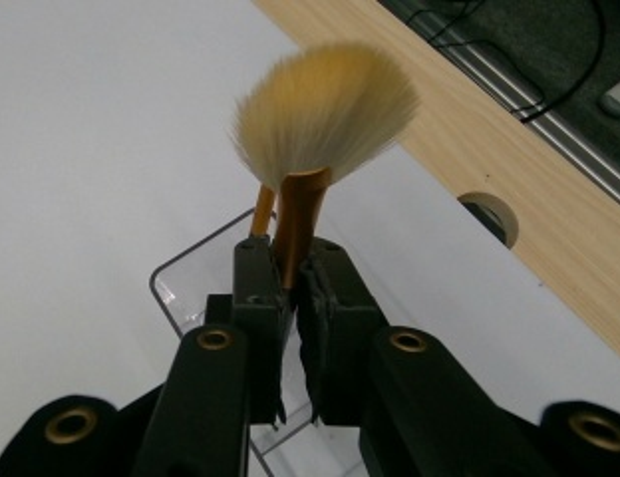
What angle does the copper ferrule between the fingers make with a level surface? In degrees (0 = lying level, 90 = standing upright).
59°

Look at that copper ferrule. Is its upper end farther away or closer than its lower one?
closer

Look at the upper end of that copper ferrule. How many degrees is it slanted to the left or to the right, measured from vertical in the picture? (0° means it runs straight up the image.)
right by 10°

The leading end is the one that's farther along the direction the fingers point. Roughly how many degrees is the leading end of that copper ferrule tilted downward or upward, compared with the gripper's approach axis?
down by 68°

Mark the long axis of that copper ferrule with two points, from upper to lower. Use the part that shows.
(307, 163) and (284, 288)

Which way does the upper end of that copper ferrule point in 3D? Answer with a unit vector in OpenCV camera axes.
x=0.16, y=-0.76, z=-0.62

